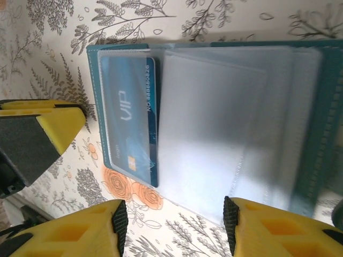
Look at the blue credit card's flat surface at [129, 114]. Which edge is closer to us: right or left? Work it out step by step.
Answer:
Normal (right, down, forward): x=-0.64, y=0.27, z=-0.72
Result: right
